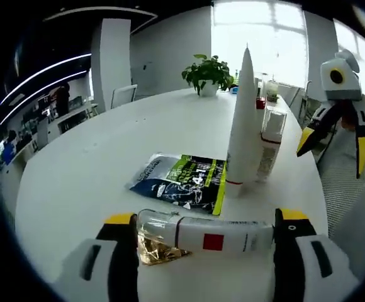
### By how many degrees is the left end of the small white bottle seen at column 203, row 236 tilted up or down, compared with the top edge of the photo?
8 degrees up

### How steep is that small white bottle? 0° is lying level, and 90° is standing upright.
2 degrees

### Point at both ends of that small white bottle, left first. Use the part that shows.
column 136, row 219 and column 273, row 238

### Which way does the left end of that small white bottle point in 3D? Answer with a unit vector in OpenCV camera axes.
[-0.94, -0.06, 0.33]

